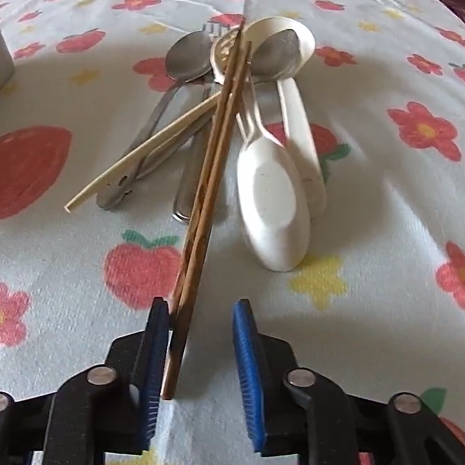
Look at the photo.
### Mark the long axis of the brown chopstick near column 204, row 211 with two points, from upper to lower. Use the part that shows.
column 246, row 24 and column 162, row 399

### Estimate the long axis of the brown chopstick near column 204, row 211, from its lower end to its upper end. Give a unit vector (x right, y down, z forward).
(0.15, -0.88, 0.46)

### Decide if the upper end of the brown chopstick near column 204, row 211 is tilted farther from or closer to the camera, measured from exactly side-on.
Farther

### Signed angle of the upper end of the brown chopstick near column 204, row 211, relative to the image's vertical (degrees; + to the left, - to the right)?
-13

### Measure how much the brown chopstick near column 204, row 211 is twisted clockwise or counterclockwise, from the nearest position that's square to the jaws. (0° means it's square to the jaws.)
15 degrees CW

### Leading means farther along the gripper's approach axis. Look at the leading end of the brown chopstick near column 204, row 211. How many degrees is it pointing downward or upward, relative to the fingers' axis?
47 degrees up

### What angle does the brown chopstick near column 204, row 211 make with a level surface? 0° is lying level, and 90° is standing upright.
6 degrees

